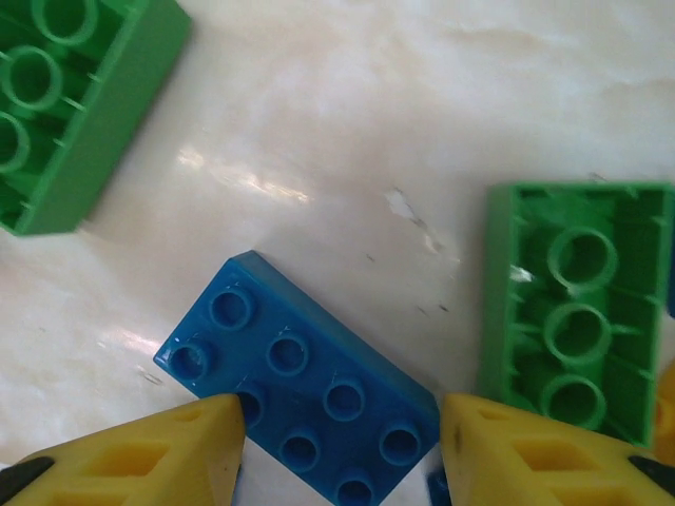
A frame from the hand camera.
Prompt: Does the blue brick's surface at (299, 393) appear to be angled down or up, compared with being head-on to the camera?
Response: Down

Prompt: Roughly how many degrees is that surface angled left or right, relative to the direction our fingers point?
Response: Left by 3°

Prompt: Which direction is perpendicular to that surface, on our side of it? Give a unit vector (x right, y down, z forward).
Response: x=-0.05, y=0.11, z=-0.99

